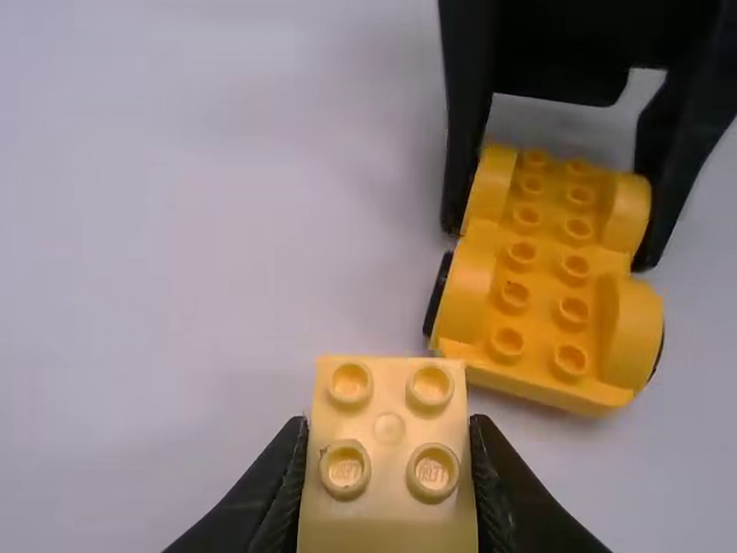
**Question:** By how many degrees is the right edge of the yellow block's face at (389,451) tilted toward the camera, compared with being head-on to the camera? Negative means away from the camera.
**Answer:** 0

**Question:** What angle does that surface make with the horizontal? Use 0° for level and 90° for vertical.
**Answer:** 4 degrees

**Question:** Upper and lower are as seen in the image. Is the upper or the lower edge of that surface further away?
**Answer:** upper

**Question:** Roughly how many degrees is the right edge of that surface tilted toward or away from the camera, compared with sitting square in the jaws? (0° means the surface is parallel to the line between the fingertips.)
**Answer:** 1 degree toward

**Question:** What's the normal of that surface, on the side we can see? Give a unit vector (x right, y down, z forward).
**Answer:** [-0.05, -0.57, -0.82]

